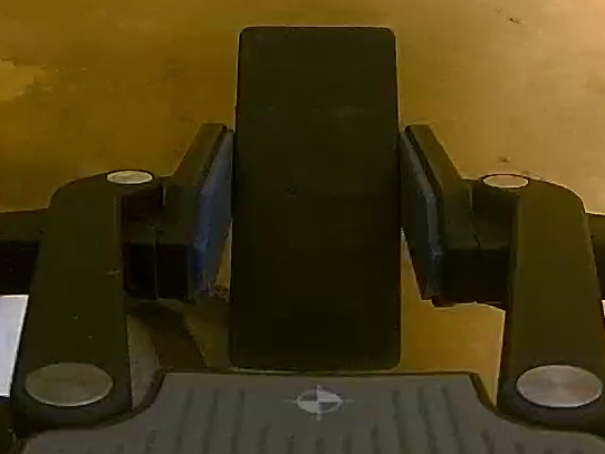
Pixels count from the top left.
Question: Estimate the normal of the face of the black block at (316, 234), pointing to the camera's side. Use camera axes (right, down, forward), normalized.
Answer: [-0.04, -0.11, -0.99]

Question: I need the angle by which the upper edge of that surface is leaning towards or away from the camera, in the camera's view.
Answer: away by 6°

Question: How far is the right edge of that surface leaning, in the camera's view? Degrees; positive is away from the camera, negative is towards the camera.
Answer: -2

